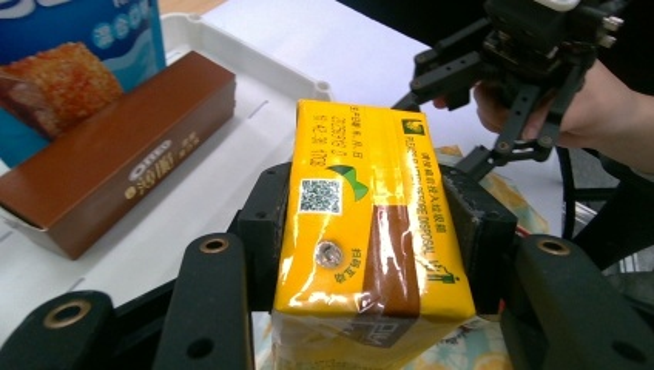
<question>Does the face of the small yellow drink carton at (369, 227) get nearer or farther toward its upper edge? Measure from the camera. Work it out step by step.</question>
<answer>Normal (right, down, forward): x=0.11, y=-0.60, z=-0.79
Result: farther</answer>
